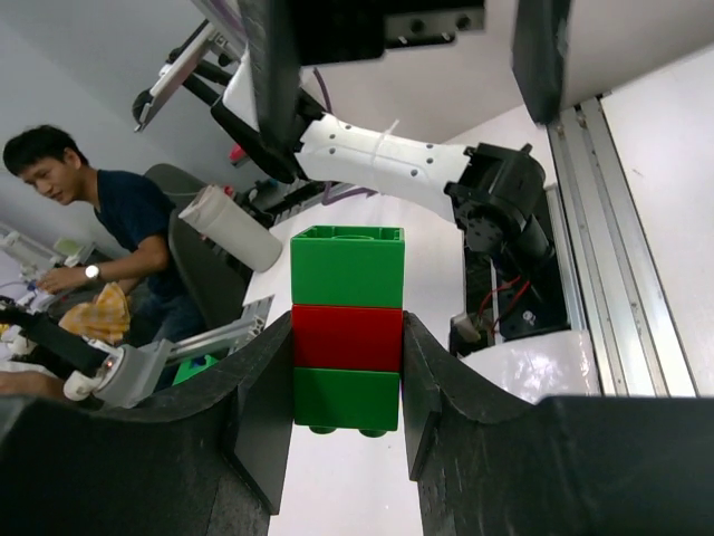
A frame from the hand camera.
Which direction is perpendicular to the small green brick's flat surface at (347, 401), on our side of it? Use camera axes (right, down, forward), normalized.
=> [-0.08, 0.12, -0.99]
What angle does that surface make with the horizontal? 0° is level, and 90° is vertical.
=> 57°
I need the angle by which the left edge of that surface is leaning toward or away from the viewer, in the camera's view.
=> away by 6°
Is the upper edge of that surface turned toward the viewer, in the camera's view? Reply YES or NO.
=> YES
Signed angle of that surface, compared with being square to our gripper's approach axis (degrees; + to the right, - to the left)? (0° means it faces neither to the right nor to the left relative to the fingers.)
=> -4
